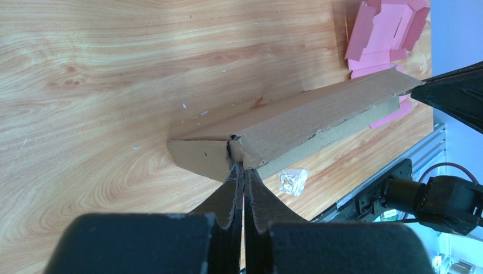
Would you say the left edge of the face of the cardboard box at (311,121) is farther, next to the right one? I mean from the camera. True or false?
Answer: False.
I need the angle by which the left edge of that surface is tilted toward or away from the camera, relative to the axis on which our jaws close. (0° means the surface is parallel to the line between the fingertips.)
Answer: Toward by 7°.
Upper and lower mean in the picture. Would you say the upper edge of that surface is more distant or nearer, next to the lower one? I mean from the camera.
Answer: More distant.
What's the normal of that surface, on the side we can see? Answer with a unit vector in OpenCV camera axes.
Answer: (0.13, -0.68, -0.72)
